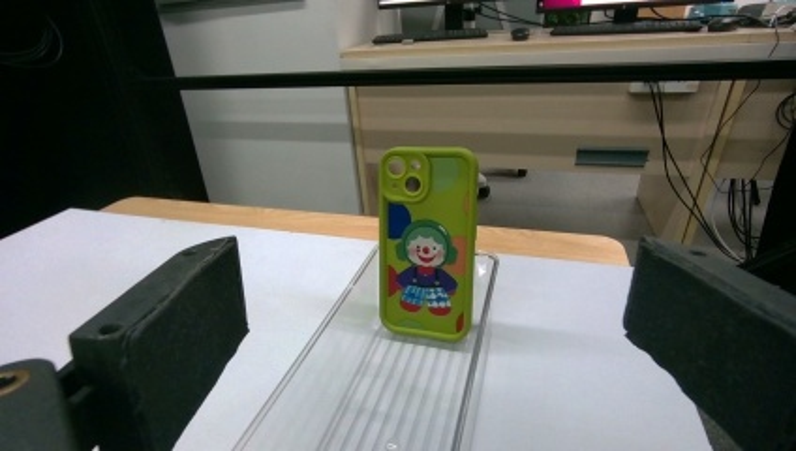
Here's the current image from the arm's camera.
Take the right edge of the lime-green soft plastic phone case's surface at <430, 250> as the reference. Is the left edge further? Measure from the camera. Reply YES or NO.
YES
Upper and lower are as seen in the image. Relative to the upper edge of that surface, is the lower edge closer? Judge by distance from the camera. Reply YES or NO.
NO
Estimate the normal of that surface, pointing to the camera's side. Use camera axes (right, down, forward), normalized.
(-0.31, 0.19, -0.93)
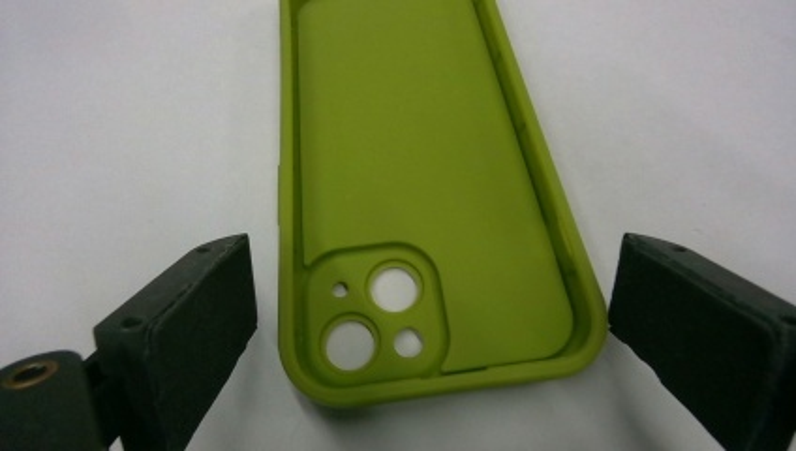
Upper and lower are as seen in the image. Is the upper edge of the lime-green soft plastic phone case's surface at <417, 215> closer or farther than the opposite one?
Farther.
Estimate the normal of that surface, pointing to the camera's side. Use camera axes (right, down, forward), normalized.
(-0.02, -0.43, -0.90)
